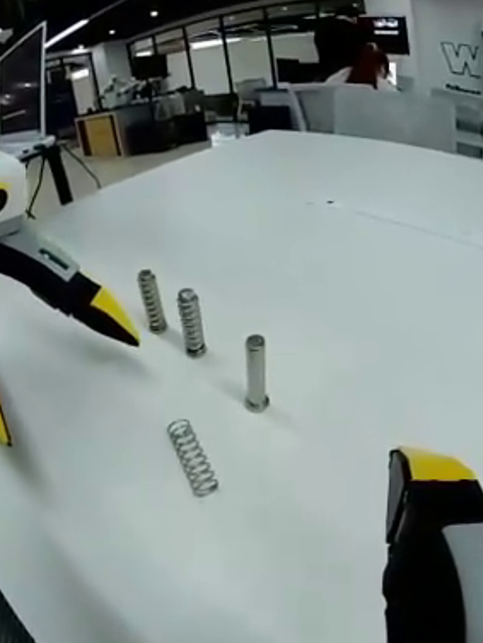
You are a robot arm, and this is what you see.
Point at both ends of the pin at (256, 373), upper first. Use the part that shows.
(255, 334) and (256, 411)

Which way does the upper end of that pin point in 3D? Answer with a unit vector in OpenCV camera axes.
(-0.05, -0.77, -0.63)

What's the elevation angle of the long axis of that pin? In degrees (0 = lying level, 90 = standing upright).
89 deg

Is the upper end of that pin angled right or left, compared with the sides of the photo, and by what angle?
1 deg left

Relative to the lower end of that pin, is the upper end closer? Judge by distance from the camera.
Yep

